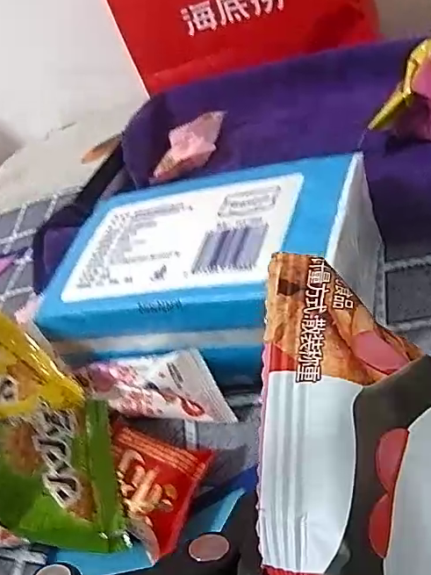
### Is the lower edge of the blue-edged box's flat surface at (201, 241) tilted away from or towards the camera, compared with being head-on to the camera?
towards the camera

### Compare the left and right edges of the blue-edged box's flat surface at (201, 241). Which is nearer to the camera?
the right edge

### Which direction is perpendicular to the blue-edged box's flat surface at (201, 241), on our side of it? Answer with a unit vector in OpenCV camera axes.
(-0.43, -0.64, -0.63)

